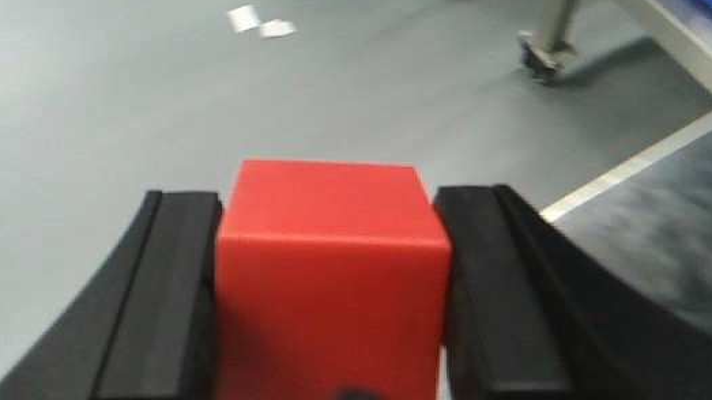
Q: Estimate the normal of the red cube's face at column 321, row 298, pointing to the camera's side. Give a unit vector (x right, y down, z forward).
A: (0.10, 0.52, -0.85)
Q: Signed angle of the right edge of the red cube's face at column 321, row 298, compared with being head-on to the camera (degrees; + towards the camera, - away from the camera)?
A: -4
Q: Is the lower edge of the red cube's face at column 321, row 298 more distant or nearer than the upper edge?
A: More distant
